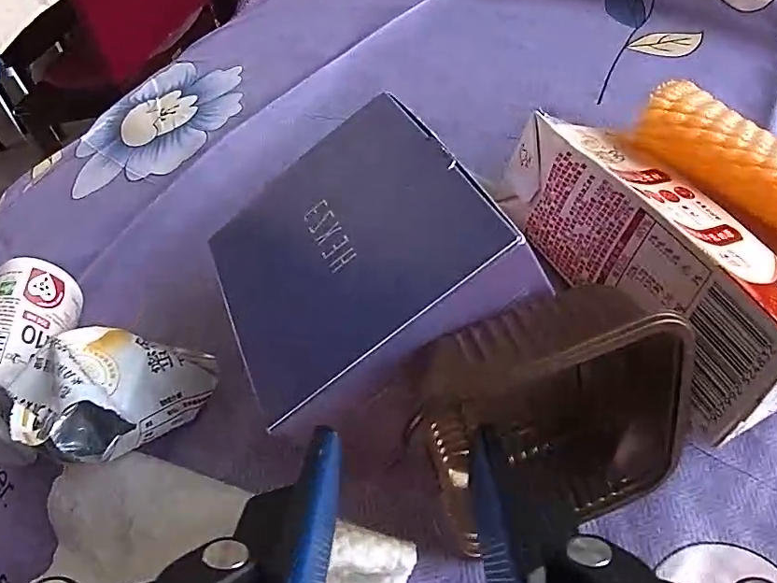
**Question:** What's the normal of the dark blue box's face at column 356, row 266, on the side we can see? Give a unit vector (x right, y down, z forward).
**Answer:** (-0.48, -0.44, -0.76)

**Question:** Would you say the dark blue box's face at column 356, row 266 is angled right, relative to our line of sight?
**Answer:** No.

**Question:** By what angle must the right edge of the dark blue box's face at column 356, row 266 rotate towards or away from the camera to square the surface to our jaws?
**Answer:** Turn it 28° away from the camera.

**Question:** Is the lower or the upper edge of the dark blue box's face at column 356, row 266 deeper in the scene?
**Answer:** Upper.

